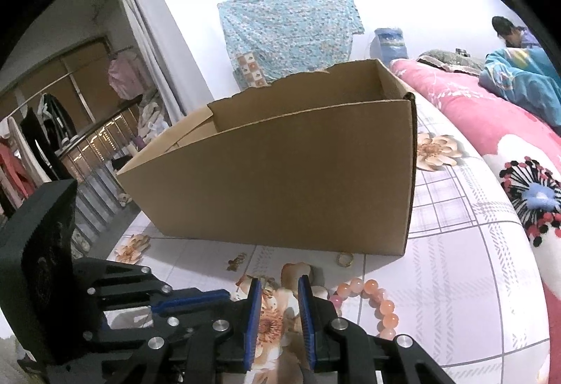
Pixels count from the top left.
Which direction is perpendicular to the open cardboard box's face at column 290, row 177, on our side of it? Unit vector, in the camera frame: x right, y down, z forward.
[-0.32, 0.67, -0.67]

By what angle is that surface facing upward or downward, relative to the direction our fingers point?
Down by 41 degrees.

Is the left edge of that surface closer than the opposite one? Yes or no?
No.

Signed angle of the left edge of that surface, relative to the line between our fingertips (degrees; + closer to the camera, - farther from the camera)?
-19

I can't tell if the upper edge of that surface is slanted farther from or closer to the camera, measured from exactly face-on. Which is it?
Closer.

